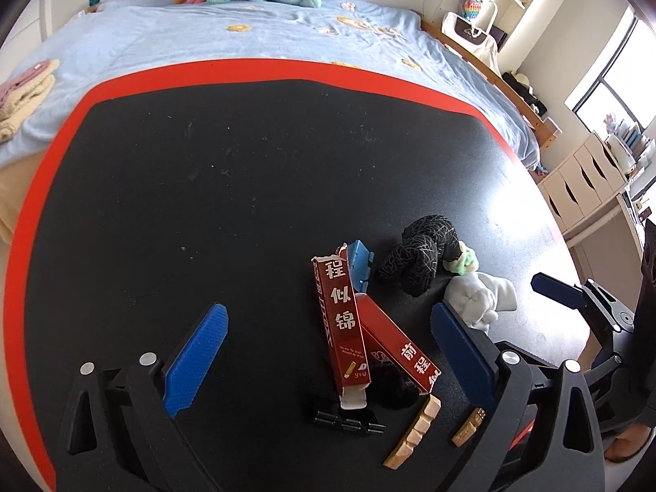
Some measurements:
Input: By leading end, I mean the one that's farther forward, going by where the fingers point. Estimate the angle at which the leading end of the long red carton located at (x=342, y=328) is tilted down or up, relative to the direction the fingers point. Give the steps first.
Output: Ends: upper (x=327, y=247); lower (x=357, y=408)
Axis, lower to upper (right, down, forward): (-0.18, -0.96, 0.22)
Fingers: (0.00, -0.30, 0.95)
Result: 59 degrees up
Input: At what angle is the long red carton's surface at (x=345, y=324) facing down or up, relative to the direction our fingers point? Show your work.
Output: Normal (right, down, forward): (-0.18, -0.20, -0.96)
Fingers: (0.00, -0.30, 0.95)
Result: 29 degrees up
